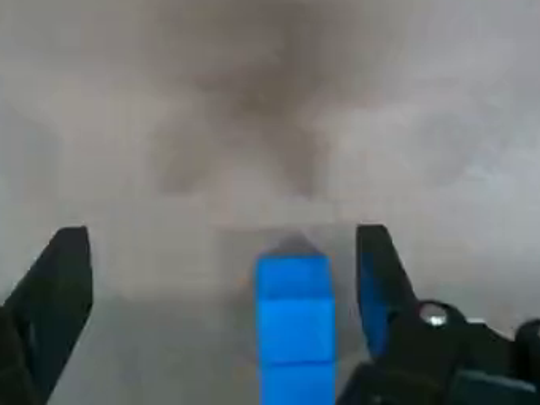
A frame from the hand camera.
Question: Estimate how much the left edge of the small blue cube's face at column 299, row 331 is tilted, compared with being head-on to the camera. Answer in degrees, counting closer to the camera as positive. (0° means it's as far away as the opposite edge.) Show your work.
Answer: Normal (right, down, forward): x=0.00, y=0.34, z=-0.94
Result: 3

